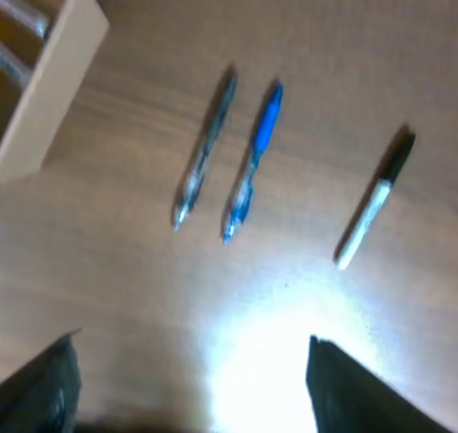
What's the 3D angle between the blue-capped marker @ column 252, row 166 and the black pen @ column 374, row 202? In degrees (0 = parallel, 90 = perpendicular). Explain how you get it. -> Ends: upper column 281, row 83; lower column 225, row 244
Axis, lower to upper (right, down, forward): (0.31, -0.91, -0.27)
Other ends: upper column 413, row 132; lower column 338, row 268
Other axis, lower to upper: (0.42, -0.89, -0.18)
Result: 8 degrees
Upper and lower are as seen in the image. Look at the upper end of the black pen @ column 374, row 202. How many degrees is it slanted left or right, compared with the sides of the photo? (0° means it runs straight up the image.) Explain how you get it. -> Ends: upper column 413, row 132; lower column 338, row 268
Result: right by 29 degrees
